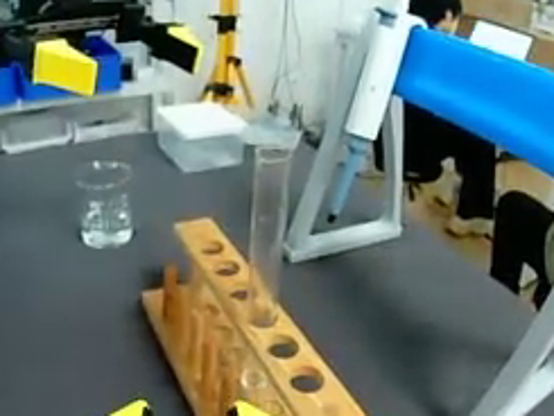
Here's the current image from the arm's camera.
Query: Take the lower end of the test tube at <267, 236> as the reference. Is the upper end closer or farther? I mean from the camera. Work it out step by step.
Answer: Ends: upper <272, 145>; lower <260, 326>
Axis, lower to upper (right, down, forward): [0.06, -0.84, -0.54]
Result: Closer.
